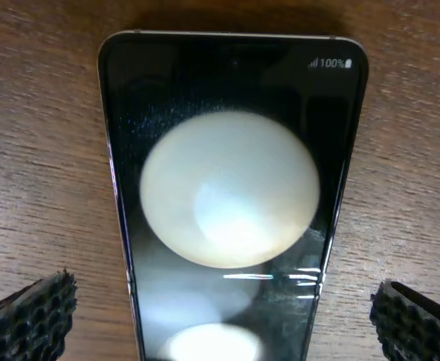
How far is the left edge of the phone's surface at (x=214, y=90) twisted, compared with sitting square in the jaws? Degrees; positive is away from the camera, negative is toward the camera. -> -1
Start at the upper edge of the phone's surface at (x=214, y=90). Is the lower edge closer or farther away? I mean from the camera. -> Farther away.
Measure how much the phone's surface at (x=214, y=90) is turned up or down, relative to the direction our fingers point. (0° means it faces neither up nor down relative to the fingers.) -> 0 degrees.
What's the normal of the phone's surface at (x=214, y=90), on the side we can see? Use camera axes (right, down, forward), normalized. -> (-0.01, 0.44, -0.90)
